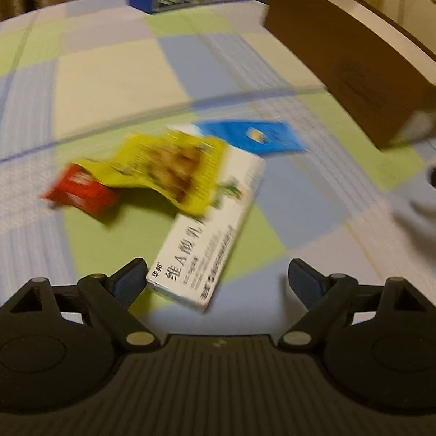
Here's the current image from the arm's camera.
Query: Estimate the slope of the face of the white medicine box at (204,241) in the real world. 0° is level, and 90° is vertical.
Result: 5°
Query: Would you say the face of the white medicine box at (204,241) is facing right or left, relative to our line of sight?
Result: Right
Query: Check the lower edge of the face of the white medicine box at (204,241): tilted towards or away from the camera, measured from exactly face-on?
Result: Towards
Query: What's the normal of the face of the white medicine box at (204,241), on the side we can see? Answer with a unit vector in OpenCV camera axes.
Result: (0.22, -0.38, -0.90)
